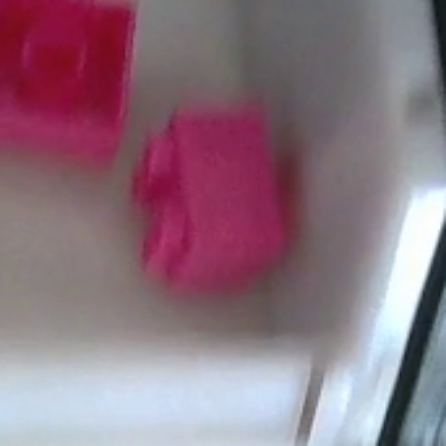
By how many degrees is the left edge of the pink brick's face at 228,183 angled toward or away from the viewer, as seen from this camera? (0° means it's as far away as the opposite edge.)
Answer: 11° toward the viewer
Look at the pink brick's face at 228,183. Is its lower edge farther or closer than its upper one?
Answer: closer
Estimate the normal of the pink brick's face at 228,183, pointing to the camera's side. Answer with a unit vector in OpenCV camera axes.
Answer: (0.17, -0.35, -0.92)
